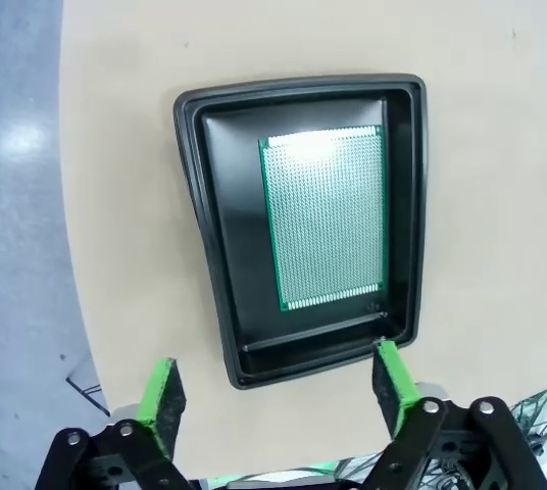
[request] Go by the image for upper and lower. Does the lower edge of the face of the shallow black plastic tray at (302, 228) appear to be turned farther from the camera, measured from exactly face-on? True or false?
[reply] true
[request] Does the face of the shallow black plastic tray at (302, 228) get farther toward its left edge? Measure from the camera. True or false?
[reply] false
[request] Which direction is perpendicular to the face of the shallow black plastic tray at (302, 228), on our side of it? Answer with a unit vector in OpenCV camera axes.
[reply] x=0.21, y=0.36, z=-0.91
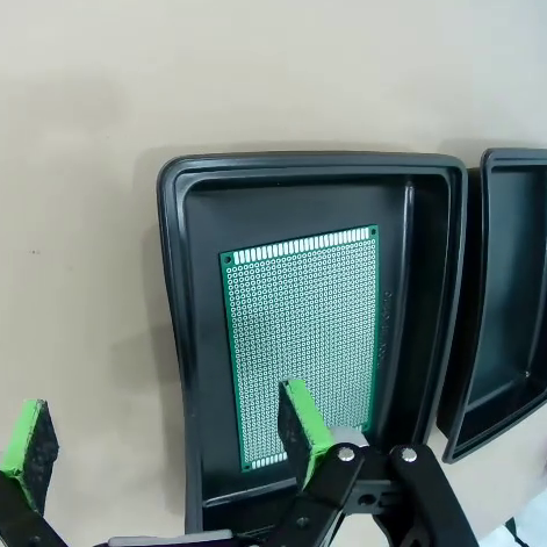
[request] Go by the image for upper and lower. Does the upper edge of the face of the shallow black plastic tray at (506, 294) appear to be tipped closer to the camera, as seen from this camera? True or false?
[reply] true
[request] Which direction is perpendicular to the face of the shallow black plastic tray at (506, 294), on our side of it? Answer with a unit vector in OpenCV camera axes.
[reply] x=0.39, y=0.24, z=-0.89
